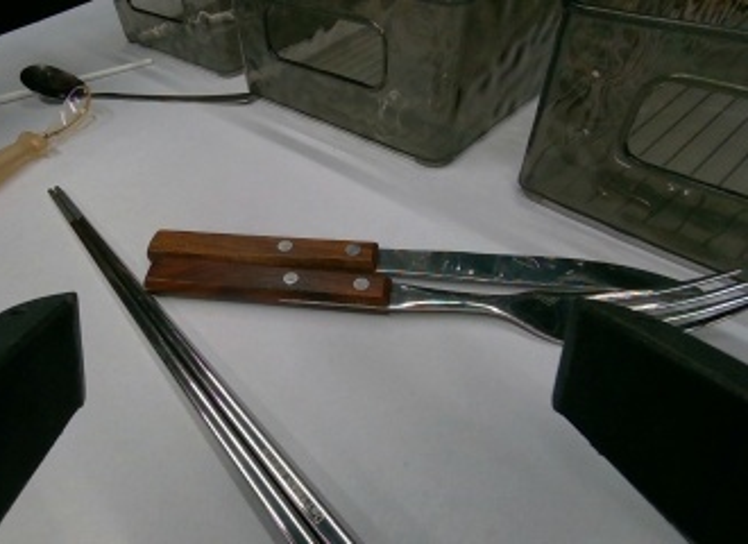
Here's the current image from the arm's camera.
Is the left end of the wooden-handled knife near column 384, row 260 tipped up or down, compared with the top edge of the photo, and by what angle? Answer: 4° up
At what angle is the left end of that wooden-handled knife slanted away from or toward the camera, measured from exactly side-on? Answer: 1° toward the camera
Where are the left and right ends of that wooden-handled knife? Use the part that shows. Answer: column 148, row 242 and column 678, row 282
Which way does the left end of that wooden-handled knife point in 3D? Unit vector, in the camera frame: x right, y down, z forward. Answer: [-1.00, -0.08, 0.00]
